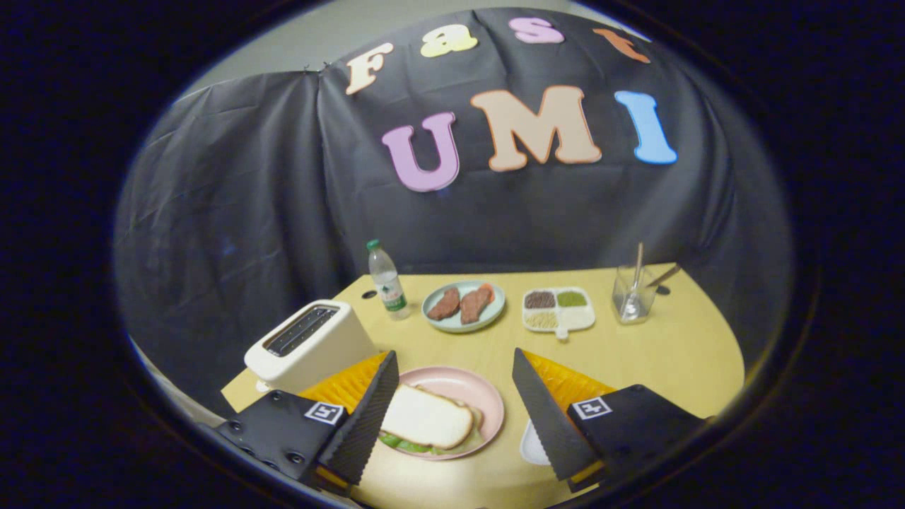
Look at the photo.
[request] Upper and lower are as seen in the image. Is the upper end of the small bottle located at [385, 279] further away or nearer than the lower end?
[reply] Nearer
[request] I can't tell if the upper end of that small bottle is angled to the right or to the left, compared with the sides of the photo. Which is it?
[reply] To the left
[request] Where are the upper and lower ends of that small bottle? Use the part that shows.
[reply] [371, 240] and [402, 318]
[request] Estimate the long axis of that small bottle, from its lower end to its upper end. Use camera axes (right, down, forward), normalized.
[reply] [-0.24, -0.94, -0.24]
